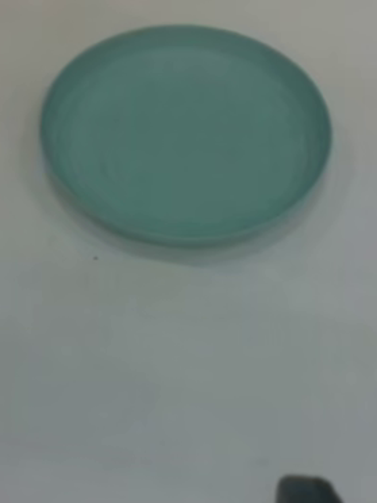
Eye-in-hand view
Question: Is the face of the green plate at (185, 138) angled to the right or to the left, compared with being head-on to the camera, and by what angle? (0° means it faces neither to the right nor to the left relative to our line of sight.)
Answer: 6 deg right

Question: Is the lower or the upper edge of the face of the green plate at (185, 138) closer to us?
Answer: lower

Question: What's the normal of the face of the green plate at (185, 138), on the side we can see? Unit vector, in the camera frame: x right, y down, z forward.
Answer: [0.09, -0.57, -0.82]

